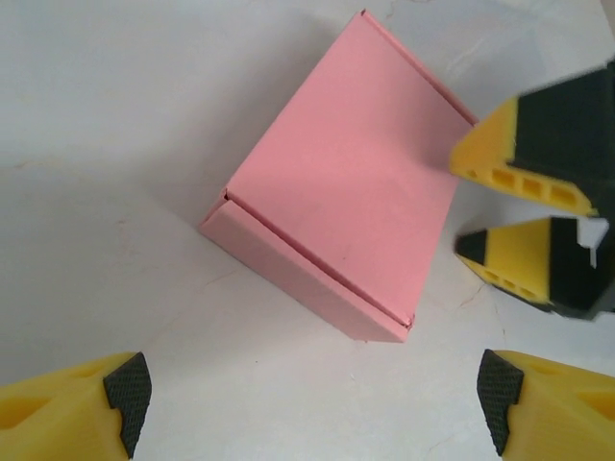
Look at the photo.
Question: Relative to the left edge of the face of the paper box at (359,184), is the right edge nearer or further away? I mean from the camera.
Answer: Further away

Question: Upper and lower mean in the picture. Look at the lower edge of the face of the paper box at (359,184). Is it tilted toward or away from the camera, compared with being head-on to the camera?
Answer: Toward

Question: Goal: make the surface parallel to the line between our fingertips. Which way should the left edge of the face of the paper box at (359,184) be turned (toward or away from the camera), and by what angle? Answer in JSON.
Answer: {"turn": "away", "degrees": 28}

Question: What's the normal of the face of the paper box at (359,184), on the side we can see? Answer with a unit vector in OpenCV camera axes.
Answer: (0.46, -0.25, -0.85)

